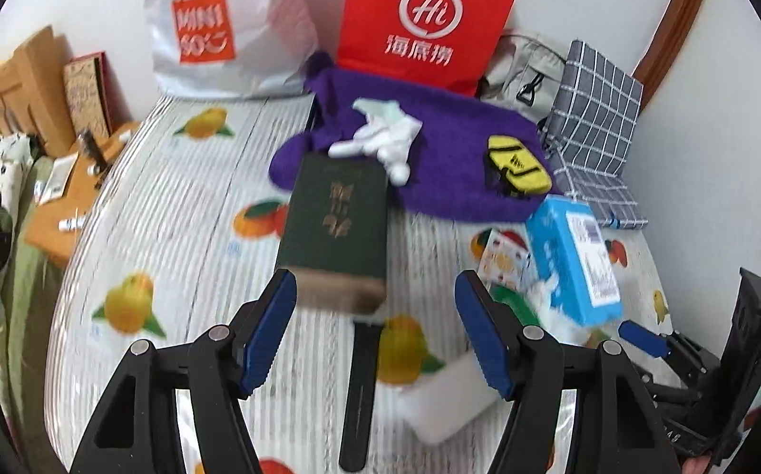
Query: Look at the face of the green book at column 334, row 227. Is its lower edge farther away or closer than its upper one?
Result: closer
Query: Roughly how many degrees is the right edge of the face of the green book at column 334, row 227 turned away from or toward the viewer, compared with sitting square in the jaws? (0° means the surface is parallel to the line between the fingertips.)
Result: away by 11 degrees
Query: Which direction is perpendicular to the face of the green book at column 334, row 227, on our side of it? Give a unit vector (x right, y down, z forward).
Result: x=0.21, y=-0.48, z=-0.85
